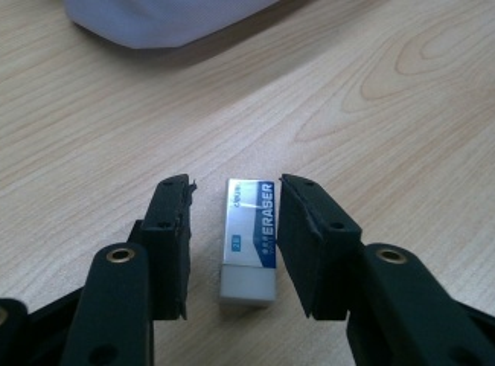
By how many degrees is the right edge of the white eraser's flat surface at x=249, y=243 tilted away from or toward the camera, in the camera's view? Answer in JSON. {"direction": "away", "degrees": 6}
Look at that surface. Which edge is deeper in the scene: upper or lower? upper
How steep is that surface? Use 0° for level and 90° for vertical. 3 degrees
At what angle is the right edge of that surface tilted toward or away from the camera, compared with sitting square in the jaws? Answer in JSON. {"direction": "toward", "degrees": 1}
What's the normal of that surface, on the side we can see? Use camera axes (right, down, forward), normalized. (0.09, -0.56, -0.82)
